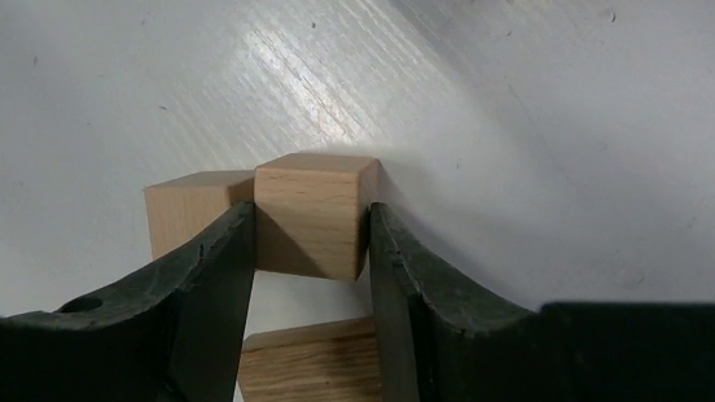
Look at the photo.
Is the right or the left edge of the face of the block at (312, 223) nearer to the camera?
The right edge.
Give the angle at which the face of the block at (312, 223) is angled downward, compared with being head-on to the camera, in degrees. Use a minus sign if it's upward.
16
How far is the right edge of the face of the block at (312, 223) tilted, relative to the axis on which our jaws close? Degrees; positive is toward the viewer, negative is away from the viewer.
16
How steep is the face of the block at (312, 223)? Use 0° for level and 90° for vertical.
3°.
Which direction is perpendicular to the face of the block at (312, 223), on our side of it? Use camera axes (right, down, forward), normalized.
[-0.24, 0.22, -0.95]
